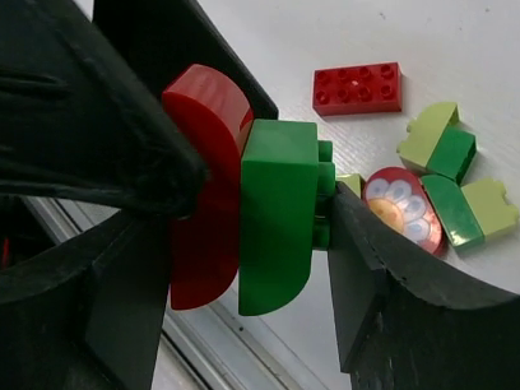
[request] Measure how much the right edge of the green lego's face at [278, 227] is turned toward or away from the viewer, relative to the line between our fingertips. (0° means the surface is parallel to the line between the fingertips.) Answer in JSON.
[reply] {"direction": "toward", "degrees": 3}
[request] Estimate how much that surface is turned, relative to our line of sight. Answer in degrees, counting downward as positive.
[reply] 33
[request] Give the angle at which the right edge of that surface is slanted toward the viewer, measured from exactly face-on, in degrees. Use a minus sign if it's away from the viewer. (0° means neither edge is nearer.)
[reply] 3
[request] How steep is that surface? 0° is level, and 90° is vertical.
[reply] 45°
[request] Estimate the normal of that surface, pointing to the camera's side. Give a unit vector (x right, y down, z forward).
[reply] (-0.07, 0.49, -0.87)
